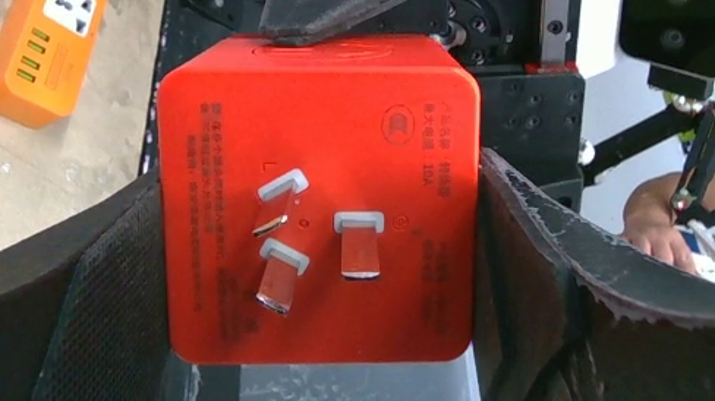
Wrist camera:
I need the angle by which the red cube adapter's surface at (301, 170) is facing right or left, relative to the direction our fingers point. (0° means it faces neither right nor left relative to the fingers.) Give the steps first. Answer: Normal (right, down, forward): [0.00, 0.34, -0.94]
Fingers: [0.01, -0.88, 0.48]
Result: 1° right
